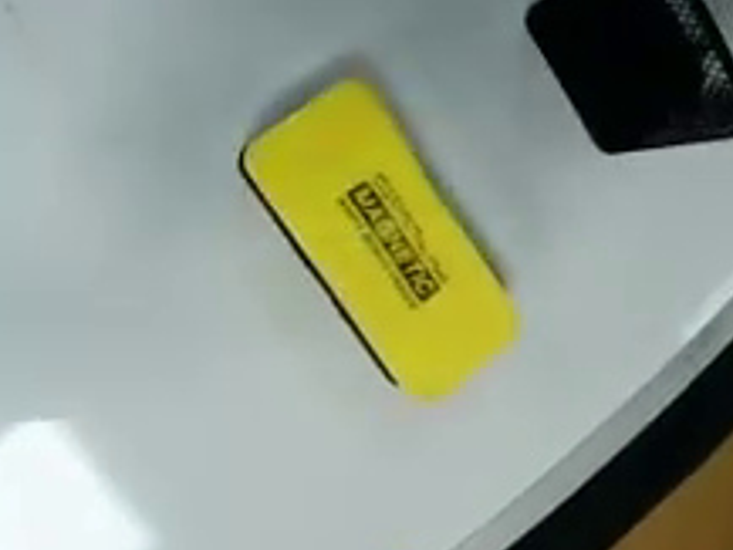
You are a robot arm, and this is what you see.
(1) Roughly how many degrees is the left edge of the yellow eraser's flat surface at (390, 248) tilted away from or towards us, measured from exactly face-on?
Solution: 15 degrees towards.
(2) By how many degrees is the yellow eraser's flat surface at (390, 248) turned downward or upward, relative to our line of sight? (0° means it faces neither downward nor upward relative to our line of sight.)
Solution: 1 degree down.
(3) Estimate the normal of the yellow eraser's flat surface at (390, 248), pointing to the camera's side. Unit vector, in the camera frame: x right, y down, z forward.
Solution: x=0.23, y=0.06, z=-0.97
